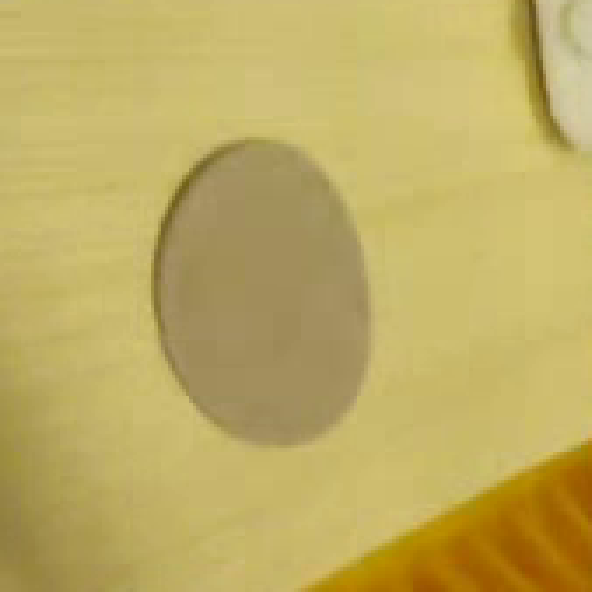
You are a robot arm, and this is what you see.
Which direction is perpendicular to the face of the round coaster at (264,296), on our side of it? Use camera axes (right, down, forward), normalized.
(0.78, -0.02, -0.63)
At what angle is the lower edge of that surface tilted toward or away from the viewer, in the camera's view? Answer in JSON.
{"direction": "toward", "degrees": 1}
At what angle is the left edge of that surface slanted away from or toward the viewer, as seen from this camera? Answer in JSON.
{"direction": "toward", "degrees": 50}
